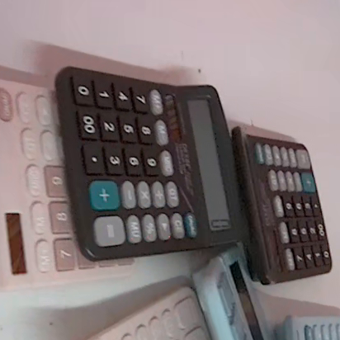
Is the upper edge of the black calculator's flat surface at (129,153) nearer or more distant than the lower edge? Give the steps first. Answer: Normal (right, down, forward): (0.68, -0.25, -0.69)
Result: More distant.
